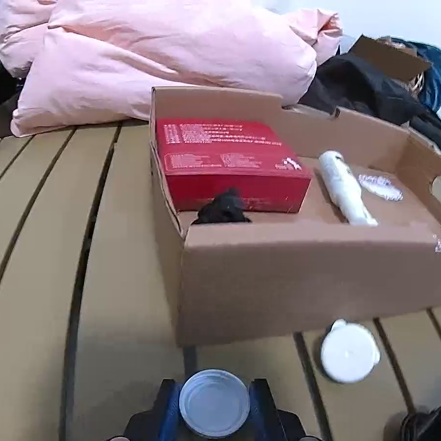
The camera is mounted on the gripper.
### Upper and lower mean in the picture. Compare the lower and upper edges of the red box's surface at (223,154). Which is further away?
upper

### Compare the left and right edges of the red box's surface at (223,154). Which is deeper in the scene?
right

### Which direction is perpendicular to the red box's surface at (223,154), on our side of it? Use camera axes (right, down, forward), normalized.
x=0.13, y=-0.77, z=-0.63

